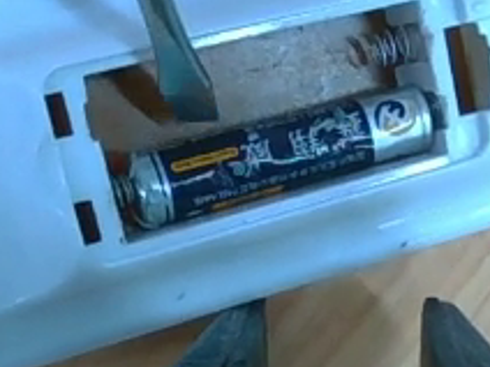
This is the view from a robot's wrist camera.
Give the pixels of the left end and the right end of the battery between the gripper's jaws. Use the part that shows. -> column 117, row 205 and column 435, row 111
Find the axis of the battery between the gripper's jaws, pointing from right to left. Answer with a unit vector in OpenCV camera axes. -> x=-0.94, y=0.29, z=-0.19
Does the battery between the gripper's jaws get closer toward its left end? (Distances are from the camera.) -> yes
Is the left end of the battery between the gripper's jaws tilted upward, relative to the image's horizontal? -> no
